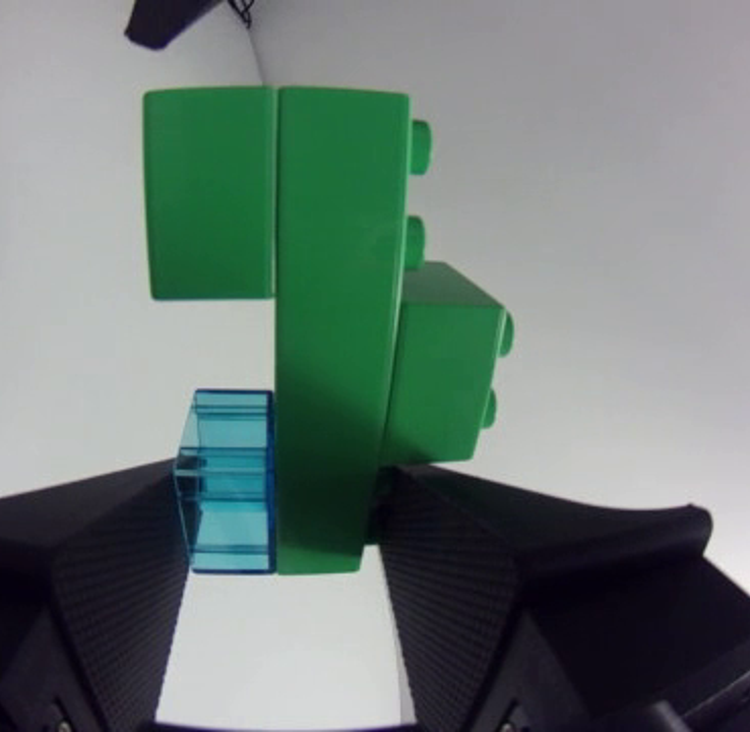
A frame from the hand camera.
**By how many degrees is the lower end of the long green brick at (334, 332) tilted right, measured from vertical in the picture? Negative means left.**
-3

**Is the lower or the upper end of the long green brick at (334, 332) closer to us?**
the upper end

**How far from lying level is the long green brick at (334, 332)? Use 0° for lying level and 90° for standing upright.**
22°

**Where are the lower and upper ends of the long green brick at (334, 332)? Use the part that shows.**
(317, 575) and (342, 89)

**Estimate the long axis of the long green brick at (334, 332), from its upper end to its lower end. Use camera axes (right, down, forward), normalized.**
(-0.09, 0.90, 0.42)

